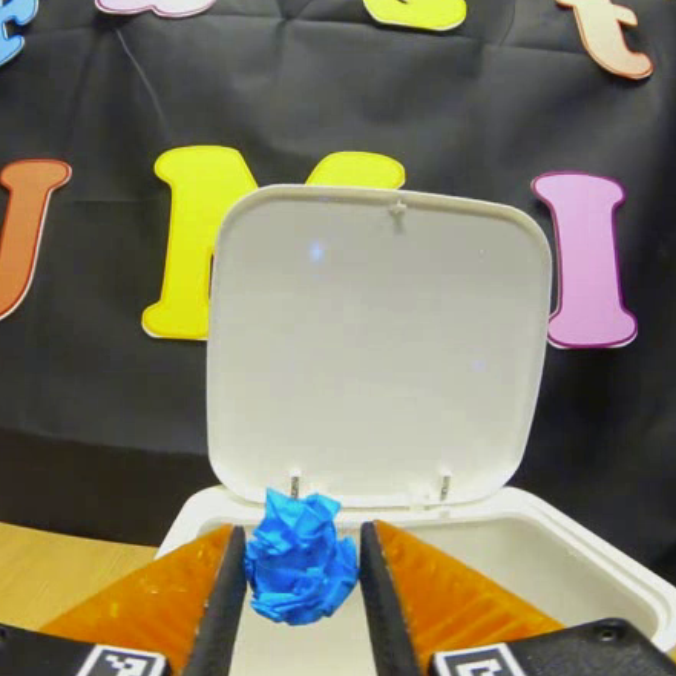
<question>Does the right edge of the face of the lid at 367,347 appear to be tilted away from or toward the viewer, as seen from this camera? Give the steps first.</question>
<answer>Normal (right, down, forward): [0.08, 0.15, -0.99]
Result: Away.</answer>
